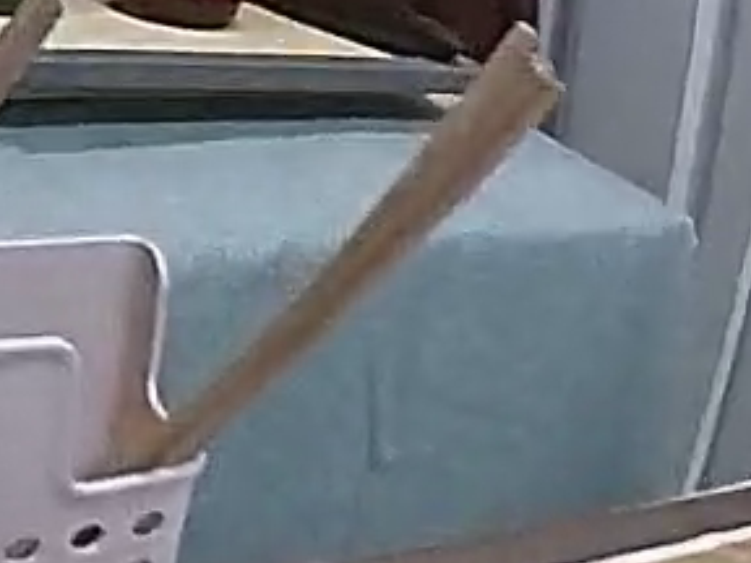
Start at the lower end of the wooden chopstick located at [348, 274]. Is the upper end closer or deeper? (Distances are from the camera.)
closer

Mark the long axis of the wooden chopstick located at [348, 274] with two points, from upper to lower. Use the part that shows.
[550, 50] and [133, 487]

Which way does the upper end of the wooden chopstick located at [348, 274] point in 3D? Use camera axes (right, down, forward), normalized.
x=0.70, y=-0.68, z=-0.24

